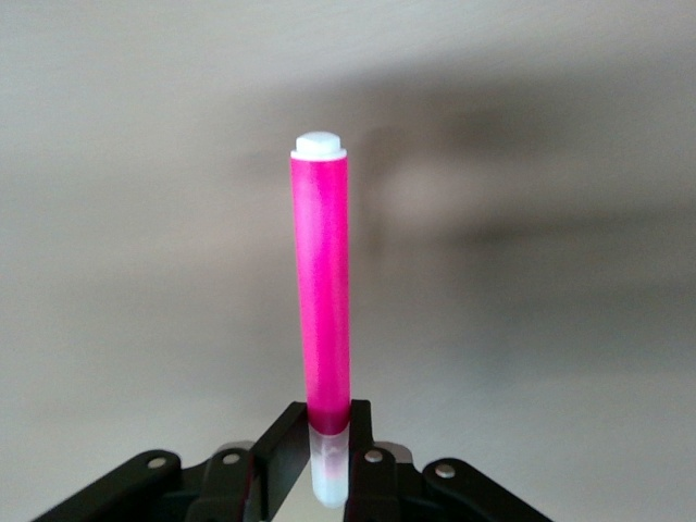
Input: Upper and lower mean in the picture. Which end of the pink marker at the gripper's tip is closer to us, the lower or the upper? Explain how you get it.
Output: Ends: lower (329, 434); upper (317, 132)
Axis, upper to lower (right, down, forward): [0.01, 0.92, 0.40]
Result: Upper
